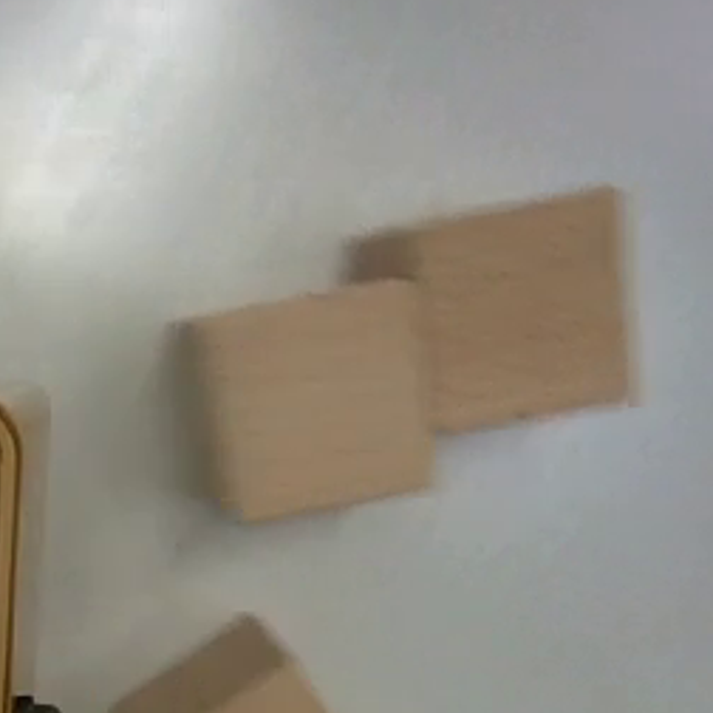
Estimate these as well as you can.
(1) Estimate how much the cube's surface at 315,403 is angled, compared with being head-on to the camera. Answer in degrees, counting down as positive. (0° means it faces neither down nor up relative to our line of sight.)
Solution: 5
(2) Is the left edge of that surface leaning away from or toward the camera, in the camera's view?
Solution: Toward
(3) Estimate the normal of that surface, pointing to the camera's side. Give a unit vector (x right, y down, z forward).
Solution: (0.28, 0.05, -0.96)
